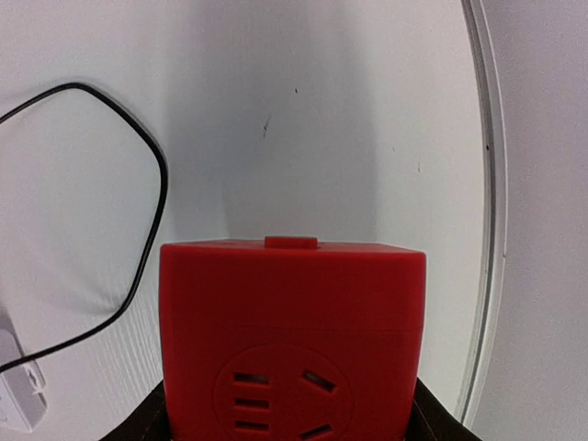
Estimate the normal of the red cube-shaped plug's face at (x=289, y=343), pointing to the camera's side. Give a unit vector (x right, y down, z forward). x=-0.03, y=-0.03, z=-1.00
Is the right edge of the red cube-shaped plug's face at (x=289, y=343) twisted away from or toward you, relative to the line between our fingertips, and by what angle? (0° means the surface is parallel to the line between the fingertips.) Toward by 3 degrees
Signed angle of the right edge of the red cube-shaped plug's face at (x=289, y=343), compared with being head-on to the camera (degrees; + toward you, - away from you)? 2
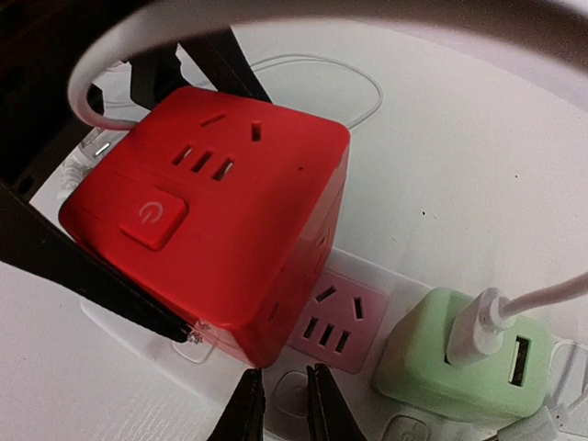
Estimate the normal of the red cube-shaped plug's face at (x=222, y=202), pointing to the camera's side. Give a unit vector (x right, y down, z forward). x=-0.01, y=-0.54, z=-0.84
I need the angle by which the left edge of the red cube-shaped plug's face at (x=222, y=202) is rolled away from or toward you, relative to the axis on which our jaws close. Away by 1 degree
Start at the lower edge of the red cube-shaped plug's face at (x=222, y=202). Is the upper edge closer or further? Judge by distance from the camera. Further
